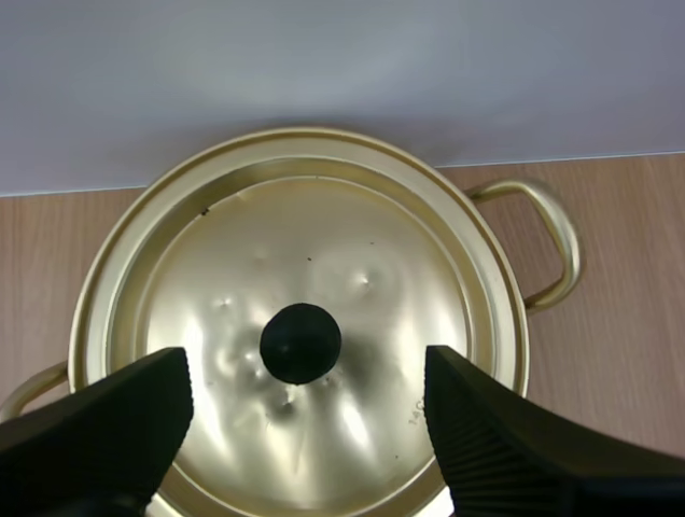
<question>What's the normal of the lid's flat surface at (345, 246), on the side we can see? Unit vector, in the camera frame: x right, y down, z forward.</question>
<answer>[-0.01, -0.14, -0.99]</answer>
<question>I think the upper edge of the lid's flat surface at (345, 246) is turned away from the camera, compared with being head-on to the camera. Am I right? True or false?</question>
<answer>true</answer>
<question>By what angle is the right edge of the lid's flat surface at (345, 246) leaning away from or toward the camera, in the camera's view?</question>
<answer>0°</answer>
